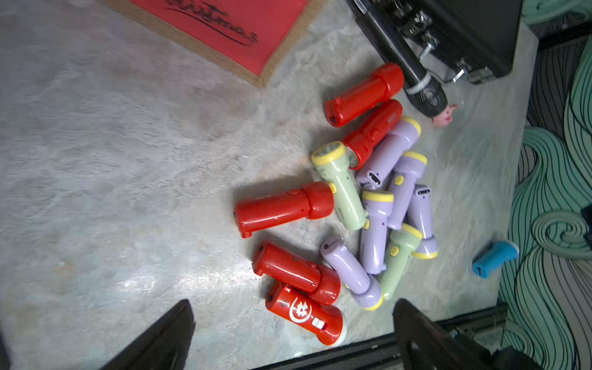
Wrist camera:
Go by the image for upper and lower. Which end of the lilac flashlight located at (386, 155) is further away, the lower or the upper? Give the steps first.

Ends: upper (412, 119); lower (363, 188)
Axis, lower to upper (right, down, forward): (0.63, -0.76, 0.15)
Result: Upper.

